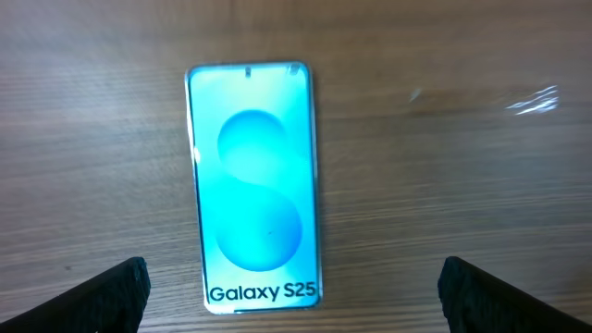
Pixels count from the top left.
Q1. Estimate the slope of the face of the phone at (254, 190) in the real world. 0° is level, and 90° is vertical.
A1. 1°

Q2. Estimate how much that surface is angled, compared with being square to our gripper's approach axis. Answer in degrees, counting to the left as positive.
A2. -3

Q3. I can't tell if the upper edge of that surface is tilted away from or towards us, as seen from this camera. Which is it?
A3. towards

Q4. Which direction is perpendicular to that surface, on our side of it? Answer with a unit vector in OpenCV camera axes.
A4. (0.04, 0.07, -1.00)

